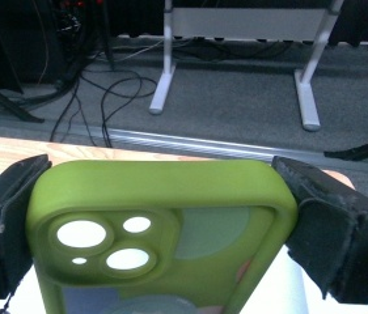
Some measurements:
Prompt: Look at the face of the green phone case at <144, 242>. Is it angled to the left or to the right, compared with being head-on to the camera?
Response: right

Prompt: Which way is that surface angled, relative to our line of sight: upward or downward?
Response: down

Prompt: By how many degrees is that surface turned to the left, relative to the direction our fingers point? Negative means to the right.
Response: -6

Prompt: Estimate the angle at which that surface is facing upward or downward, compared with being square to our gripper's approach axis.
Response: down by 18°

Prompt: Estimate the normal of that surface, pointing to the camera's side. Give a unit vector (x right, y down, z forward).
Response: [0.25, 0.59, -0.77]

